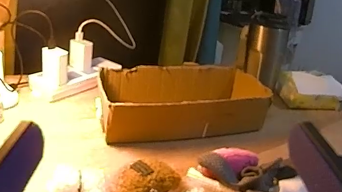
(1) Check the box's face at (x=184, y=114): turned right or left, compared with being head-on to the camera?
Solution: right
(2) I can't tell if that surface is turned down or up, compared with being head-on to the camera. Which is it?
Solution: down
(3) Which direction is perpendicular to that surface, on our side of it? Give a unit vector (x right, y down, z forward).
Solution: (0.29, 0.58, -0.76)
